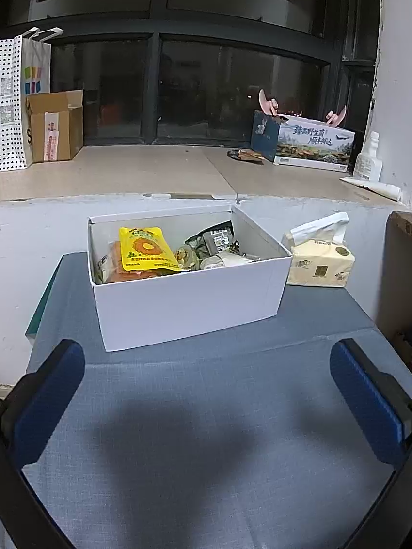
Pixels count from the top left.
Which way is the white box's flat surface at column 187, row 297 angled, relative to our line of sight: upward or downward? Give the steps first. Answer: Normal (right, down, forward): (0.37, 0.57, -0.74)
Result: Down
